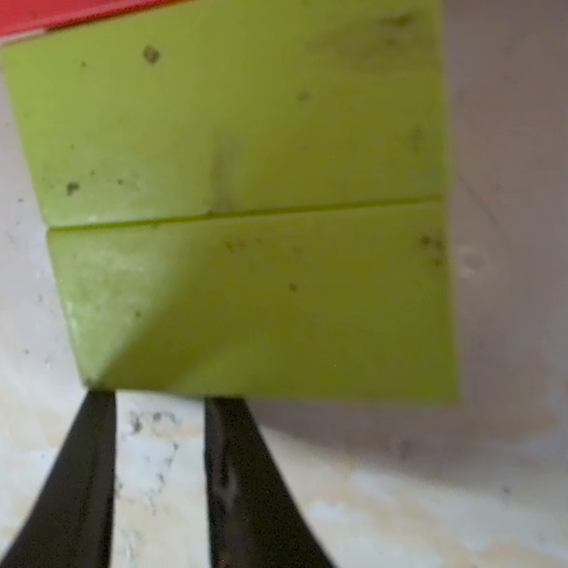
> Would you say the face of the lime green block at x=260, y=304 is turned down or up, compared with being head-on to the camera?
Down
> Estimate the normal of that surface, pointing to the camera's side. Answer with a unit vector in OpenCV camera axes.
(-0.03, 0.54, -0.84)
